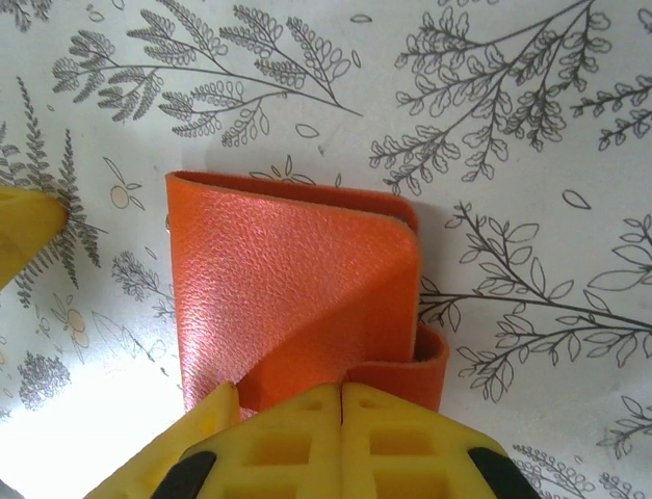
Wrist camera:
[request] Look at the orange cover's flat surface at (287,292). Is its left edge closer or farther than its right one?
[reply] farther
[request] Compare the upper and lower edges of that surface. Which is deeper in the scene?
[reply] lower
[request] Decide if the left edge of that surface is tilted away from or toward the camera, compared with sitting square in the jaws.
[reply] away
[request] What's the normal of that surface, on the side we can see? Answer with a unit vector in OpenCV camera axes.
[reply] (-0.45, 0.31, -0.84)
